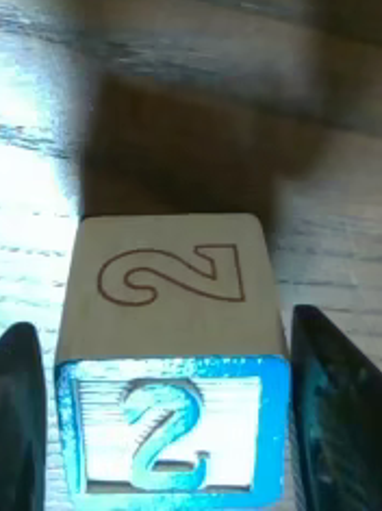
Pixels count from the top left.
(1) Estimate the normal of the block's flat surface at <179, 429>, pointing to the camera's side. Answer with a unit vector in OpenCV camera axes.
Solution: (0.04, 0.53, -0.84)
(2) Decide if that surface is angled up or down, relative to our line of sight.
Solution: down
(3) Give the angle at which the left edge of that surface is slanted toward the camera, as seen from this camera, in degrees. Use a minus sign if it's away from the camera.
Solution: 1
